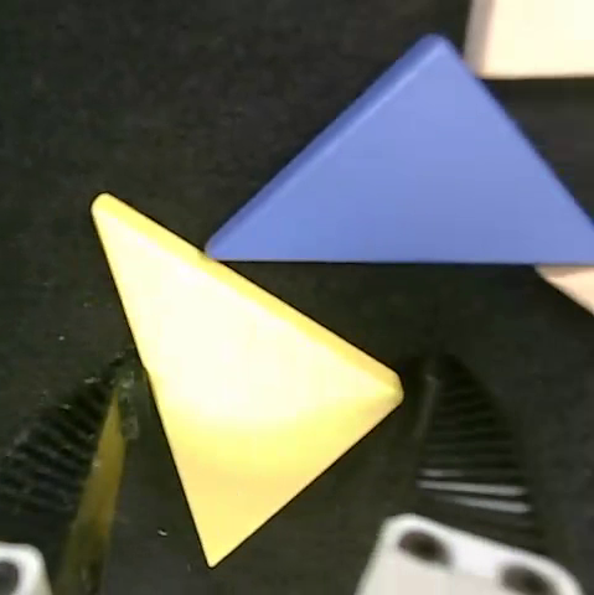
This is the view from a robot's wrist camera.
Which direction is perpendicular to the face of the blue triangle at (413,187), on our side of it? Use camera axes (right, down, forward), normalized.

[0.05, 0.50, -0.86]

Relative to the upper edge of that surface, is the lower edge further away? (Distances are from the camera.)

Yes

